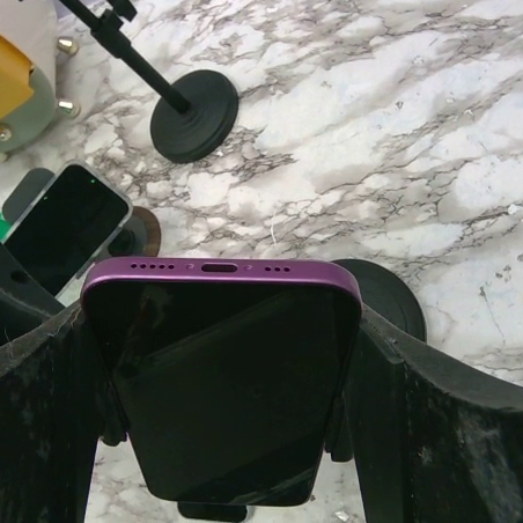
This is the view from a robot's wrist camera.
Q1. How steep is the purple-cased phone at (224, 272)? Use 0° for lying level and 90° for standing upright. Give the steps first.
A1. Ends: left (83, 269); right (361, 275)
Axis, right to left (right, down, forward): (-1.00, -0.02, -0.08)
Up: (-0.45, -0.27, -0.85)
Result: 32°

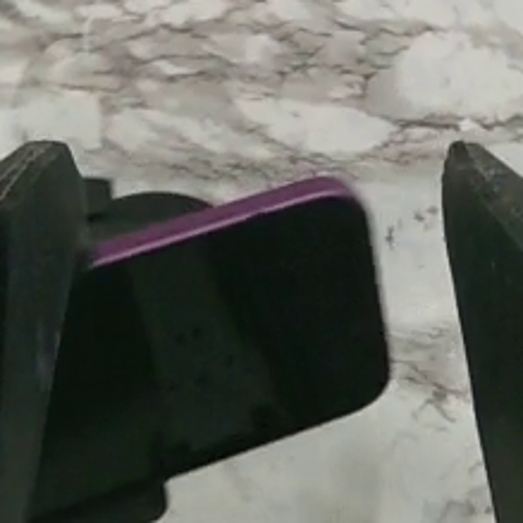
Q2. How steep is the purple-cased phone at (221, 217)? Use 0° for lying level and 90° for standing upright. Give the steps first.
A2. Ends: left (87, 259); right (350, 176)
Axis, right to left (right, down, forward): (-0.95, 0.30, -0.10)
Up: (-0.07, -0.13, -0.99)
Result: 7°

